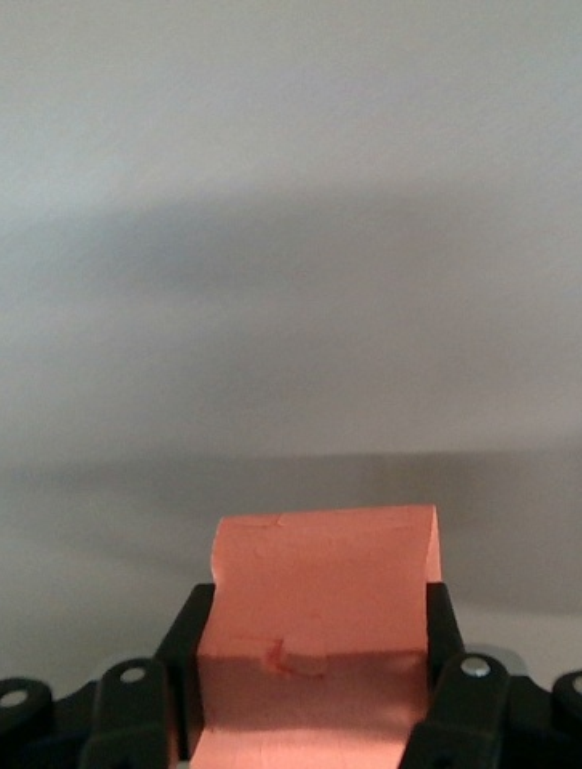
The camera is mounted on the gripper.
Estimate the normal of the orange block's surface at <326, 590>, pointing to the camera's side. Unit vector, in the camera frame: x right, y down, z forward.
(-0.12, -0.84, -0.52)

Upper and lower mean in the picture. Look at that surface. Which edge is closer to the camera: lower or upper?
The lower edge.

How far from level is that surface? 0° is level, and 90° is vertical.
76°.

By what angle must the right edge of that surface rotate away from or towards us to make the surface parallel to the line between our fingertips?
Turn it away from us by 3°.

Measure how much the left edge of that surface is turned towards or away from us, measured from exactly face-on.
Away from us by 7°.

